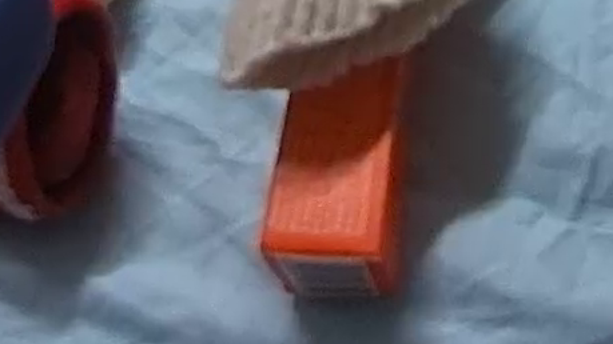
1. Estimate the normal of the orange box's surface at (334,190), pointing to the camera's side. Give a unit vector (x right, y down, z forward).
x=-0.19, y=-0.45, z=-0.87
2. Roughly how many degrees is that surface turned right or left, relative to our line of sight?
Left by 11 degrees
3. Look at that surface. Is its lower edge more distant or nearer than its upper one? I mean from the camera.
Nearer
